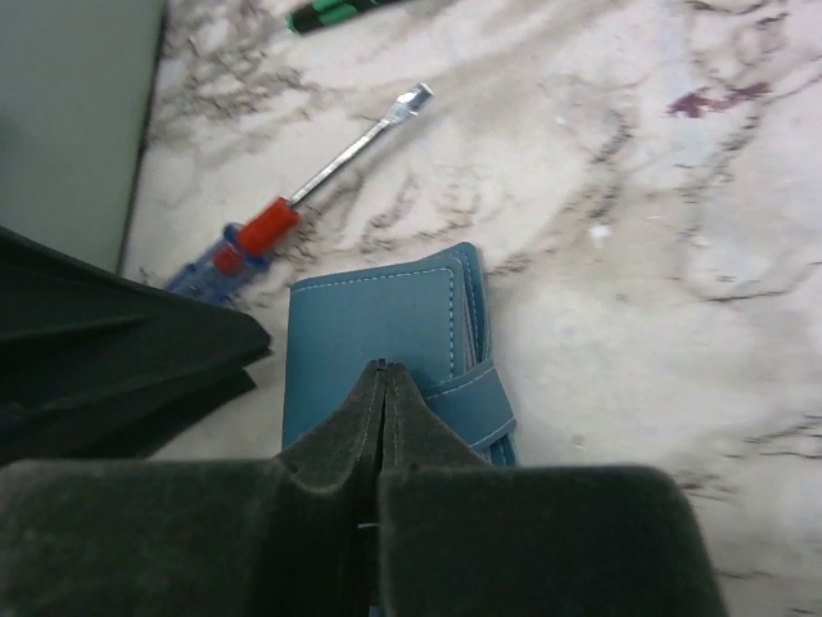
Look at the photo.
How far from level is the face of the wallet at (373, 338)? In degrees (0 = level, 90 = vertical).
6 deg

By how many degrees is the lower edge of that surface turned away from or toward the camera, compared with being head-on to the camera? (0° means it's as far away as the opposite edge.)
toward the camera by 9 deg

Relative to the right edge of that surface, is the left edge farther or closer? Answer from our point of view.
farther

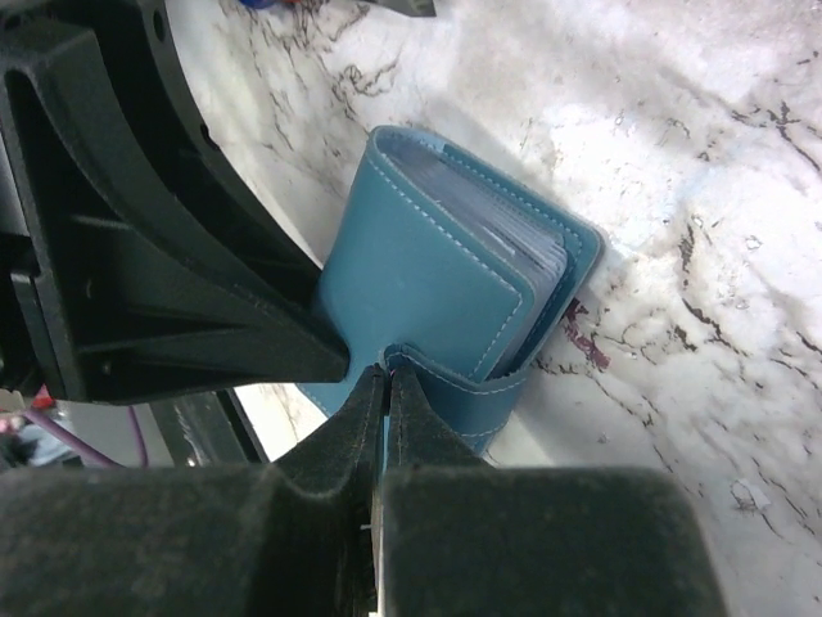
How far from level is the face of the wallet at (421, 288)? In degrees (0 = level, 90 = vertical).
3 deg

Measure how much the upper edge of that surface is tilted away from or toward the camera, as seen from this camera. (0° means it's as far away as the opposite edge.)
toward the camera by 14 deg

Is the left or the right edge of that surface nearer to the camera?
the right edge

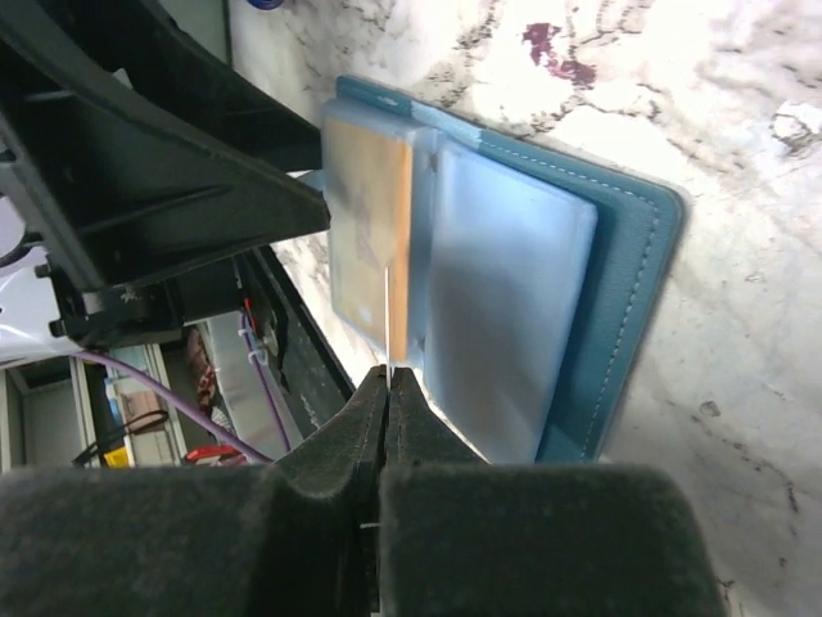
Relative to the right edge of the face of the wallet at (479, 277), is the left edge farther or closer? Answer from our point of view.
farther

